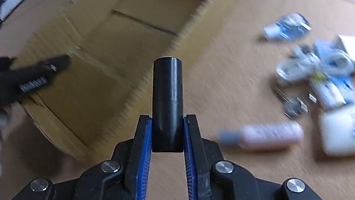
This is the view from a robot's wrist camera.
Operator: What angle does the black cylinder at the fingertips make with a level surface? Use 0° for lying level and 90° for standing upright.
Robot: 10°.
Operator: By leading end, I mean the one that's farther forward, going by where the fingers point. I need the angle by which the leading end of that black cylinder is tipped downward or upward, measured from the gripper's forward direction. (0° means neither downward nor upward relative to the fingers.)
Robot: Upward by 50°.
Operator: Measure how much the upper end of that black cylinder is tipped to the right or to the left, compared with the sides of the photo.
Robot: To the left by 1°.
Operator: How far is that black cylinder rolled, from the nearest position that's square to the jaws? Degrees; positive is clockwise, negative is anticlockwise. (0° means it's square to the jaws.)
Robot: -1
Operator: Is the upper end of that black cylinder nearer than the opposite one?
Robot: No.
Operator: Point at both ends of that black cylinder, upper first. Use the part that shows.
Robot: (166, 57) and (168, 152)
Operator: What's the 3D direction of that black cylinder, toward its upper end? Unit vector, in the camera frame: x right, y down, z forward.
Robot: [-0.03, -0.96, 0.28]
